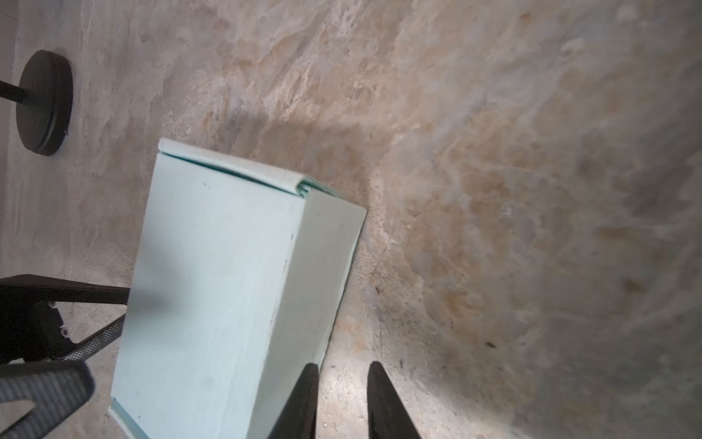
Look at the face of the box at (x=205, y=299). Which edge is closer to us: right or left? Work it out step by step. Normal (right, down, forward): x=-0.40, y=-0.10, z=-0.91
Result: right
